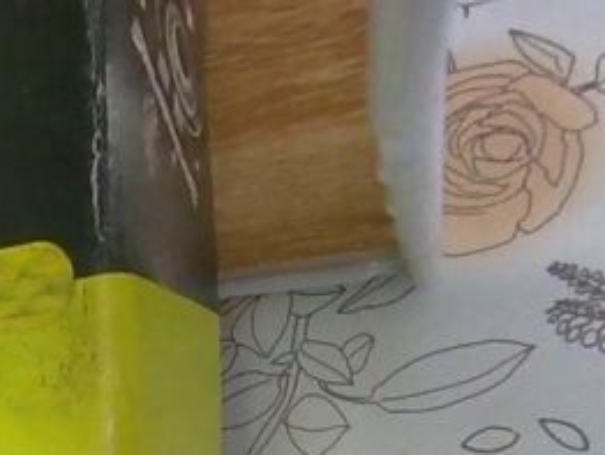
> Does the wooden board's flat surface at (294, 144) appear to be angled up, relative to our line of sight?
yes
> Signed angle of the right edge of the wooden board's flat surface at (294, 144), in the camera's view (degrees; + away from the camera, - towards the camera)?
-4
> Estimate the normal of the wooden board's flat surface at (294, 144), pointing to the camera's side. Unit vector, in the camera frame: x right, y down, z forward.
(-0.06, -0.19, -0.98)
